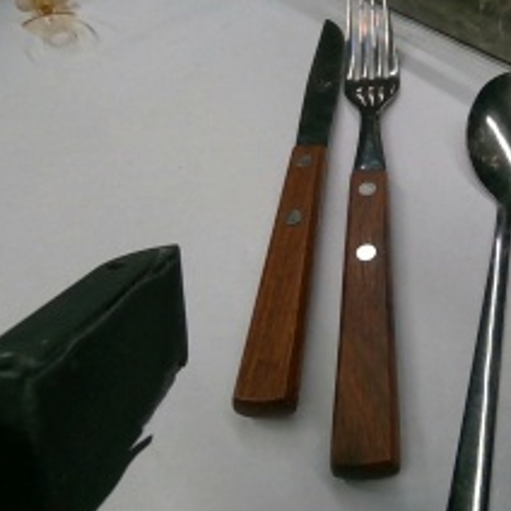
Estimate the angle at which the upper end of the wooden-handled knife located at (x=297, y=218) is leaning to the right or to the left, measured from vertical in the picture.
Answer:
11 degrees to the right
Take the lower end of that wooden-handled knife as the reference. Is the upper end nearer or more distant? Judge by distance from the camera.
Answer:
more distant
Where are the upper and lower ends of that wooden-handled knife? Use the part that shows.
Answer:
(x=335, y=22) and (x=259, y=417)
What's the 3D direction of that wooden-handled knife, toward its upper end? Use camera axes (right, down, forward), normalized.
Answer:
[0.18, -0.77, 0.62]
